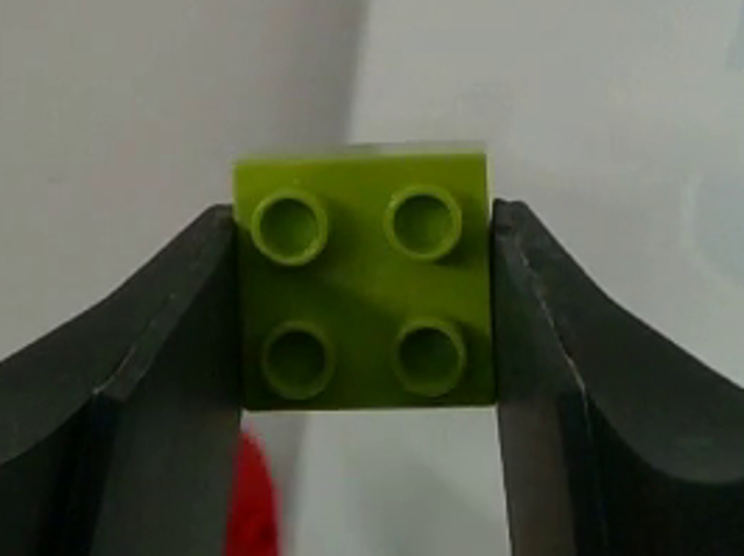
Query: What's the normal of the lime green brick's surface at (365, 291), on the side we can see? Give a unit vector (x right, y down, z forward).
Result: (-0.08, 0.08, -0.99)
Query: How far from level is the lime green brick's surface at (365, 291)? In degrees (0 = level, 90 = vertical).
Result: 65 degrees
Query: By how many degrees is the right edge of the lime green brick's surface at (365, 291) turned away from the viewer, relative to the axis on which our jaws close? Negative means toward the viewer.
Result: -2
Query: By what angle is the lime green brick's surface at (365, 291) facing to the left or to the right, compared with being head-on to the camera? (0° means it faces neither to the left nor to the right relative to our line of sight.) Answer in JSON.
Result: {"direction": "left", "degrees": 5}
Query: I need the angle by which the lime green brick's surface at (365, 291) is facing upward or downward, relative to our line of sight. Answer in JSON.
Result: {"direction": "down", "degrees": 5}
